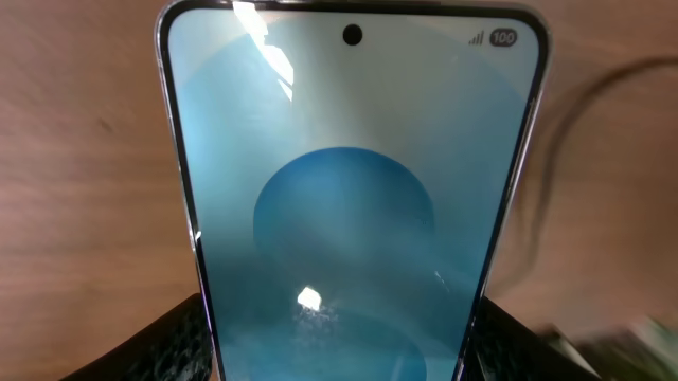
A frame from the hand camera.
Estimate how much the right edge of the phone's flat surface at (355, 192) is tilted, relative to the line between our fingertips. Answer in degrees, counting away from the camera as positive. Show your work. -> Normal (right, down, forward): (-0.03, 0.41, -0.91)
Line between the fingertips: (1.00, 0.01, 0.00)
Result: -1
